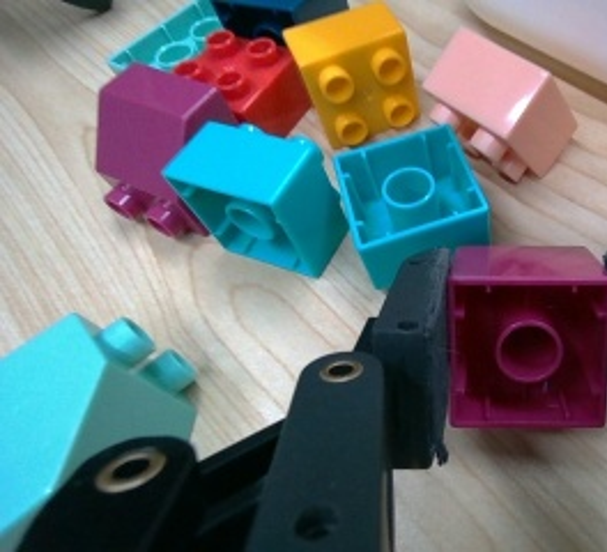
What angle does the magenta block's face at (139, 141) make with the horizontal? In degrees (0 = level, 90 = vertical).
47°.
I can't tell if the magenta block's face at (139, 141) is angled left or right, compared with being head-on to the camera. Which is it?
Left.
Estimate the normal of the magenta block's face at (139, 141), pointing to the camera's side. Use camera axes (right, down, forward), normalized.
x=-0.62, y=0.23, z=-0.75
